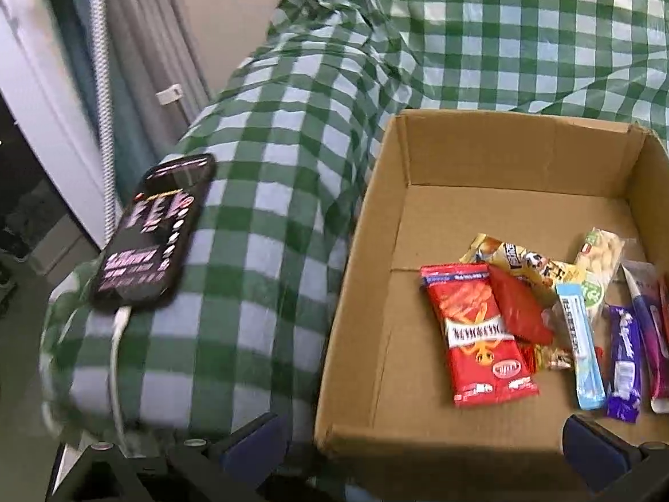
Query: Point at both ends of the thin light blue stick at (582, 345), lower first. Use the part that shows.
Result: (594, 410) and (567, 281)
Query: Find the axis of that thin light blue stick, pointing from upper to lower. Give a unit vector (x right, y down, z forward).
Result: [0.00, 0.86, -0.51]
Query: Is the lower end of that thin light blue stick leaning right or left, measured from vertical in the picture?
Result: Right.
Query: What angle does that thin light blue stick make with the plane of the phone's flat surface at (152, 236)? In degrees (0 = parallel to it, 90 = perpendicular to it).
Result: 13°.
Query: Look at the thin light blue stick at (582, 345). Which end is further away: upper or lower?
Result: The upper end.
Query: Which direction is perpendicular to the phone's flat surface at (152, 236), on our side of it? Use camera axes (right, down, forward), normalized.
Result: [-0.16, -0.68, -0.72]
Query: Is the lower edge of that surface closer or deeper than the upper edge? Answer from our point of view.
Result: Closer.
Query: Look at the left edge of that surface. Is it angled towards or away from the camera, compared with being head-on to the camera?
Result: Away from the camera.
